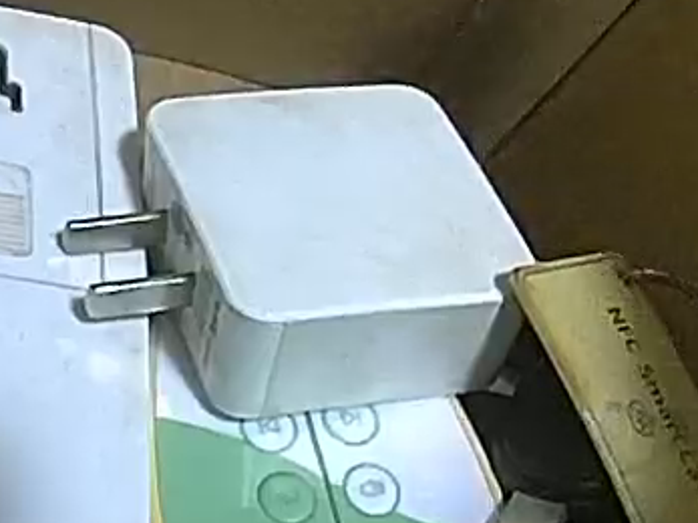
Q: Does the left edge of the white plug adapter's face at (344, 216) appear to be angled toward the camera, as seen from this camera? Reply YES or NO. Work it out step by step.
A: Normal (right, down, forward): (0.29, -0.70, -0.65)
Result: YES
